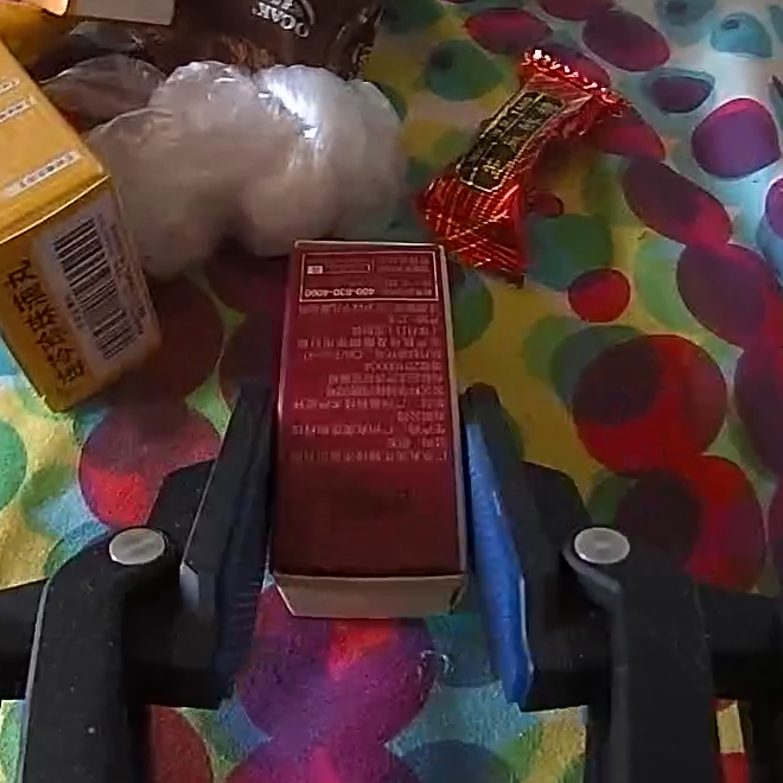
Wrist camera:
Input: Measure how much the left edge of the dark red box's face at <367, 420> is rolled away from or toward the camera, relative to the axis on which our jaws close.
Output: 2° away
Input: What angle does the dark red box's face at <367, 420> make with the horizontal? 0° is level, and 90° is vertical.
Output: 1°
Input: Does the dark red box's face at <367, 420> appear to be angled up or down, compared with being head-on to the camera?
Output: up
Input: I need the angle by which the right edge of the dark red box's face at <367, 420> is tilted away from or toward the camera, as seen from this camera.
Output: 2° toward
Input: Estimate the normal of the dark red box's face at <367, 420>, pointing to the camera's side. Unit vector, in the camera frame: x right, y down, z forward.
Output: [0.00, -0.48, -0.88]
